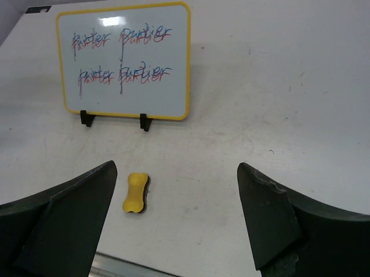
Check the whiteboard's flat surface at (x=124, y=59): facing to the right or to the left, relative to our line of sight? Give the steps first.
Normal (right, down, forward): x=-0.30, y=0.21, z=-0.93
Result: To the left.
